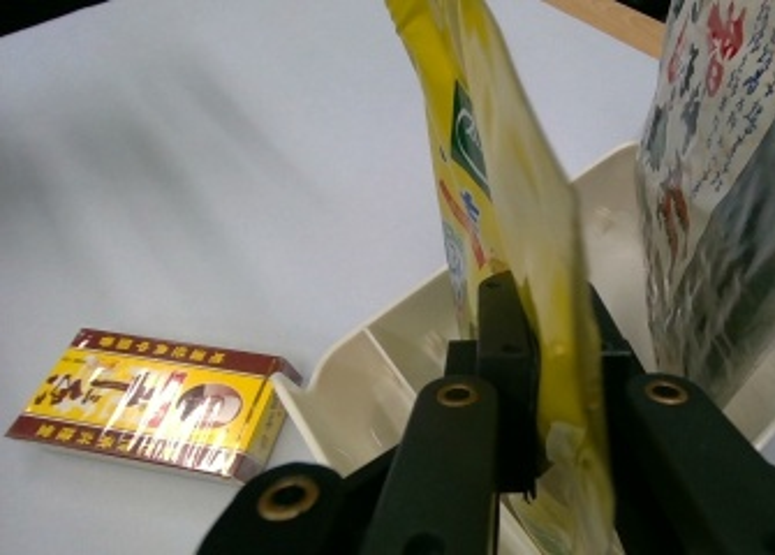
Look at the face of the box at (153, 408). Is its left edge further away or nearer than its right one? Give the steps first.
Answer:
Normal (right, down, forward): x=-0.23, y=-0.57, z=-0.79
Result: Further away
